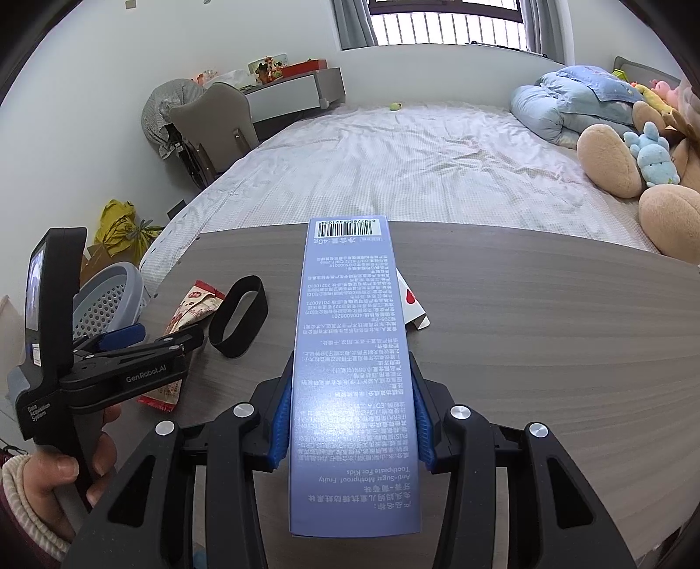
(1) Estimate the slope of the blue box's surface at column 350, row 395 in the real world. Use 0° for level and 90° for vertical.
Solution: 10°
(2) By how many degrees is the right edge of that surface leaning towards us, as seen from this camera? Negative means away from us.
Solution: 1
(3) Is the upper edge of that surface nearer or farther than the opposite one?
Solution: Farther
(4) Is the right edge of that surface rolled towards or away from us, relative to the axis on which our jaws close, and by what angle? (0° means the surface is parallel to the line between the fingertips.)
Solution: 2° towards
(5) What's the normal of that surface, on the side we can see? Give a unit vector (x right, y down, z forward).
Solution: (-0.03, -0.62, -0.78)
